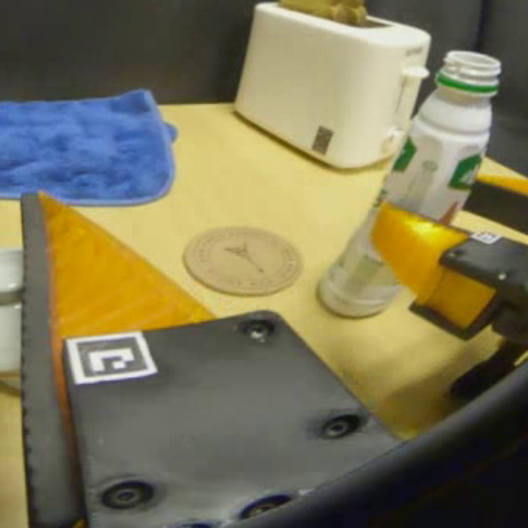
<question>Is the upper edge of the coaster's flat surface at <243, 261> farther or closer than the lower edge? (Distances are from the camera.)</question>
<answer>farther</answer>
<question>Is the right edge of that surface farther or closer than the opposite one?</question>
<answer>farther</answer>
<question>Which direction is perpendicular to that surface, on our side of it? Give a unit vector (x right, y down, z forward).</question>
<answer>x=0.25, y=-0.73, z=-0.63</answer>
